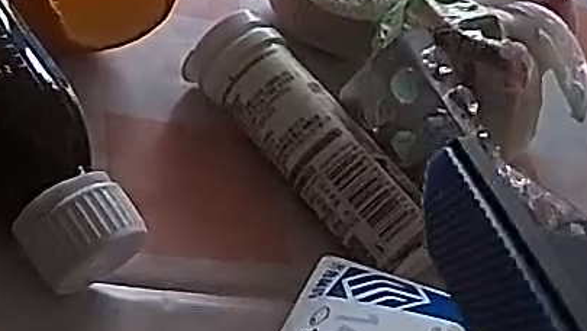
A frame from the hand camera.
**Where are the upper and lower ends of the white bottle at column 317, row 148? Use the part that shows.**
column 210, row 27 and column 424, row 268

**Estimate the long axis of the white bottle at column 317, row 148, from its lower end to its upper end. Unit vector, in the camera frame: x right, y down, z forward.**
x=-0.62, y=-0.72, z=0.31

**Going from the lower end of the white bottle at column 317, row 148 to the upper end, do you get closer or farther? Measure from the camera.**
Farther

